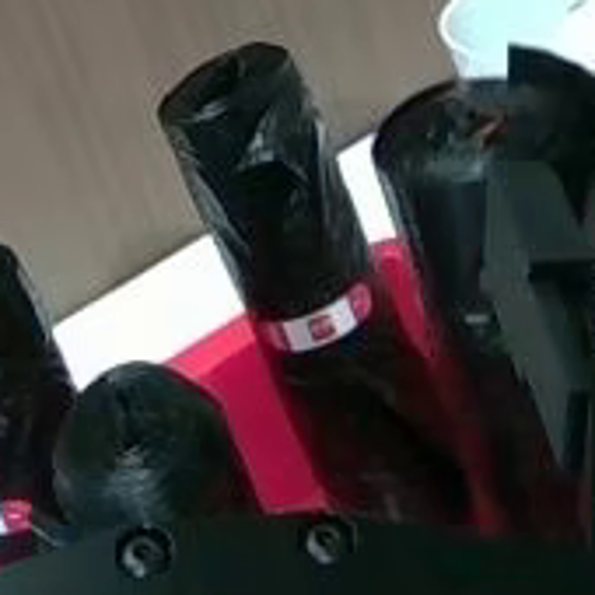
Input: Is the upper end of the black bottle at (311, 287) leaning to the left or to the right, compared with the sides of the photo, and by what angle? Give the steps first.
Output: Ends: upper (212, 61); lower (422, 541)
Result: 24° to the left
